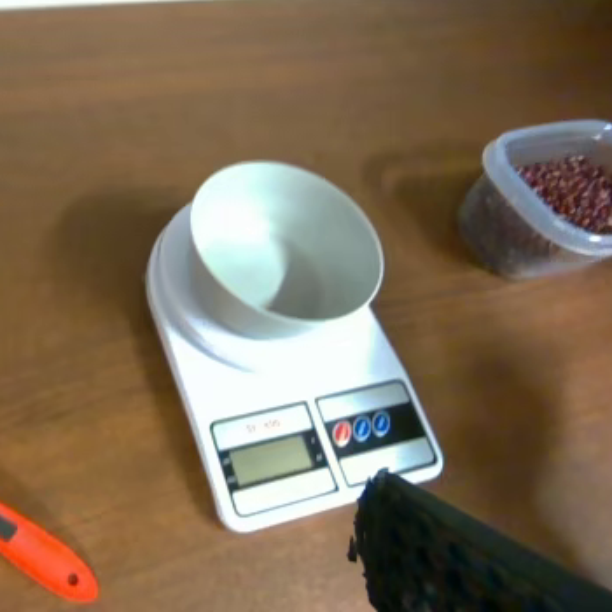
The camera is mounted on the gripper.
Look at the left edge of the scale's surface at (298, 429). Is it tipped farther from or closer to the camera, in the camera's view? Closer
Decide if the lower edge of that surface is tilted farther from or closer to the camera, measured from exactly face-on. Closer
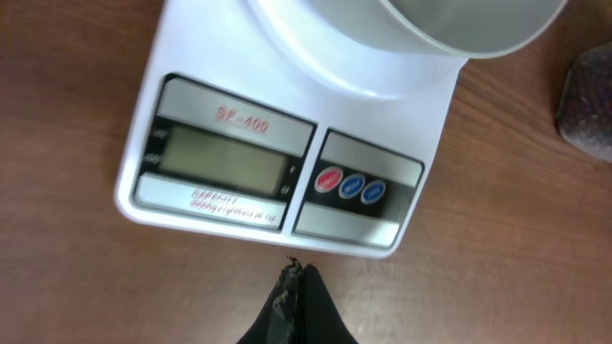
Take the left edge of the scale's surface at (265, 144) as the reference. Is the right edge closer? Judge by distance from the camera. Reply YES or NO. NO
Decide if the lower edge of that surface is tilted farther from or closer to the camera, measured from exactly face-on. Farther
